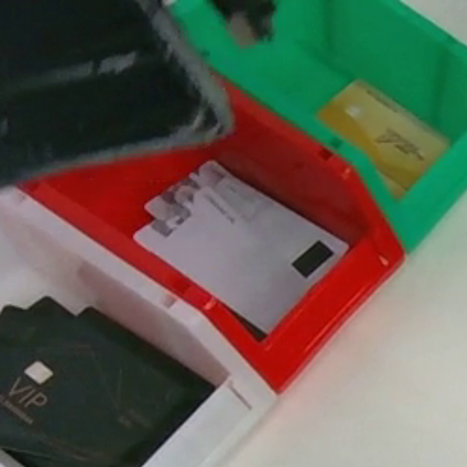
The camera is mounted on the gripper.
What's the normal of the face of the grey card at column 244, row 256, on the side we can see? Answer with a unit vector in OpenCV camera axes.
(-0.12, -0.56, -0.82)

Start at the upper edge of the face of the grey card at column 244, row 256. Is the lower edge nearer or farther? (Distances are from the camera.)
Nearer.

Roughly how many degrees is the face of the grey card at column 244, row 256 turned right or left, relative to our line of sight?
Left by 8°.

